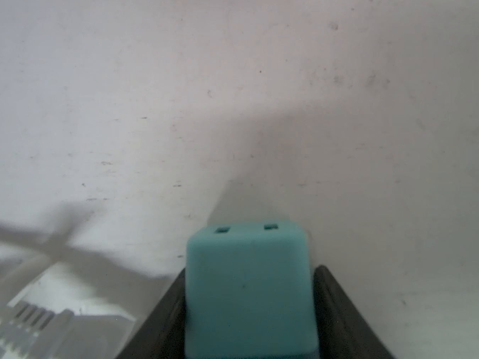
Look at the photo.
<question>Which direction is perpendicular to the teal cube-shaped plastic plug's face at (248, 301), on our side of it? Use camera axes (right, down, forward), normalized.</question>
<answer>(-0.07, -0.04, -1.00)</answer>
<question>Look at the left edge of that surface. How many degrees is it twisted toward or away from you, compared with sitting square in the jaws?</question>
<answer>away by 1 degree</answer>
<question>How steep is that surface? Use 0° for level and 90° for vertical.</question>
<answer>4 degrees</answer>
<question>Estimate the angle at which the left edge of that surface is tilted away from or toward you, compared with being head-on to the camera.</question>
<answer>away by 2 degrees</answer>
